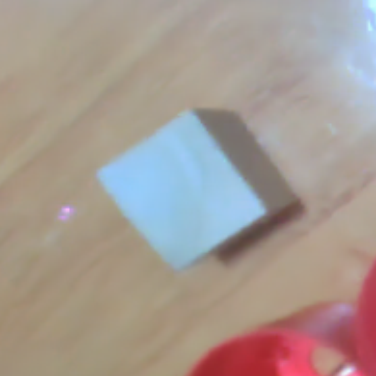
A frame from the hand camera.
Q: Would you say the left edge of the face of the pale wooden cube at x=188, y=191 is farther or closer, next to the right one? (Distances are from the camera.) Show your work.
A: Normal (right, down, forward): (-0.33, 0.11, -0.94)
Result: farther
